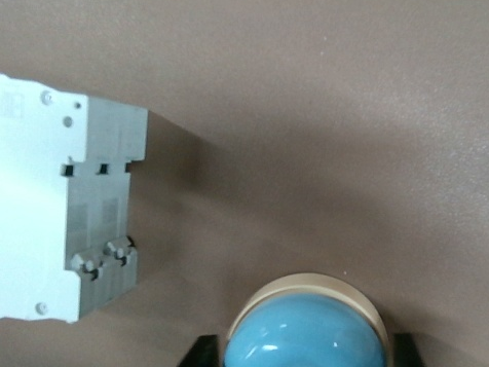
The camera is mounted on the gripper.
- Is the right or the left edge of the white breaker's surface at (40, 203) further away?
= The left edge
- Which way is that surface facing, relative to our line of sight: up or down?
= Down
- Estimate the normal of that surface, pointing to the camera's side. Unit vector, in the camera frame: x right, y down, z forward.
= (-0.23, 0.08, -0.97)
